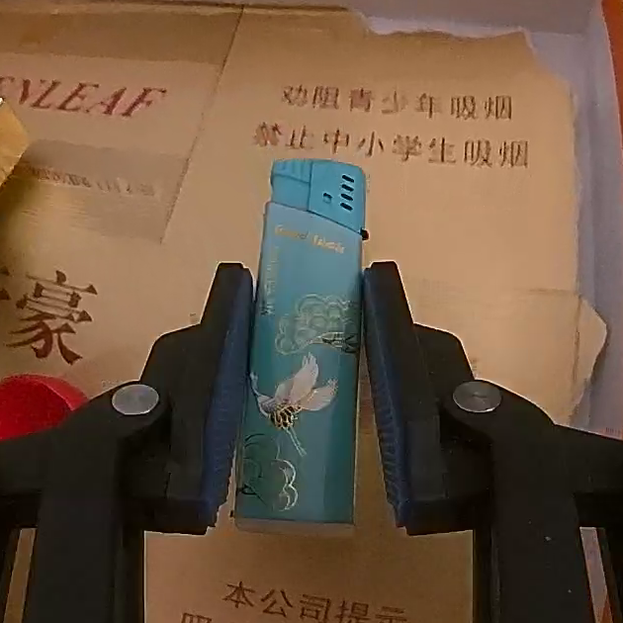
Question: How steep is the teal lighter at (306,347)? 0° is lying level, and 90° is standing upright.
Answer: 4°

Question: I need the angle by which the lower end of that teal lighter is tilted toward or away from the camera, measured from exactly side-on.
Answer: 17° toward the camera

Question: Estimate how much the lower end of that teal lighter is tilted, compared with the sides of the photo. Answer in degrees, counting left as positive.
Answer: 5

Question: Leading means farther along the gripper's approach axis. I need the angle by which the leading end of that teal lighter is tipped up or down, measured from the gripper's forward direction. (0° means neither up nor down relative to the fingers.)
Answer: 39° up

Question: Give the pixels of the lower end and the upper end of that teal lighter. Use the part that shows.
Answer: (290,531) and (322,160)

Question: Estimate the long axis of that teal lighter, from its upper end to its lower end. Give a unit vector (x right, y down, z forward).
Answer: [-0.08, 0.95, -0.32]

